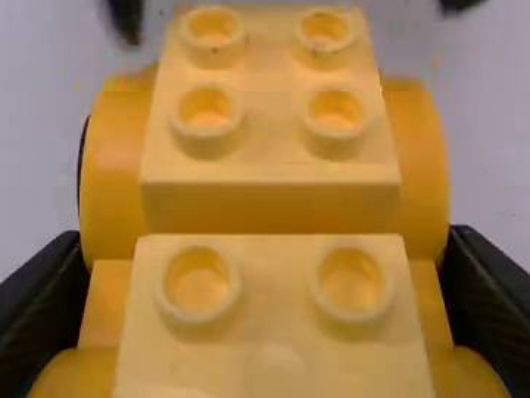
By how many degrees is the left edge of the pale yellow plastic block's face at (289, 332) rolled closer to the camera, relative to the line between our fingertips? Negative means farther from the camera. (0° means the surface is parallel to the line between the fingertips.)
3
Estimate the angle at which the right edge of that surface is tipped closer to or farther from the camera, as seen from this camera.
farther from the camera by 4 degrees
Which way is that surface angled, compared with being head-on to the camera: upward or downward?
upward
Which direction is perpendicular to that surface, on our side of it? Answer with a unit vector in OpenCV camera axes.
(0.03, -0.50, -0.86)
